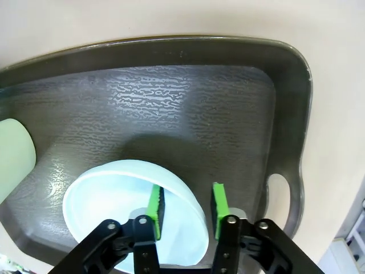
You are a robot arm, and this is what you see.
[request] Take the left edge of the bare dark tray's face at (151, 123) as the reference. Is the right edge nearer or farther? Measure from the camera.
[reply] Nearer.
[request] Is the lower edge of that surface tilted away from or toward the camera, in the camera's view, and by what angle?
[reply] Away from the camera by 19 deg.
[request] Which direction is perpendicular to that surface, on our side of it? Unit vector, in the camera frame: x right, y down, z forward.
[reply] x=-0.08, y=0.38, z=-0.92
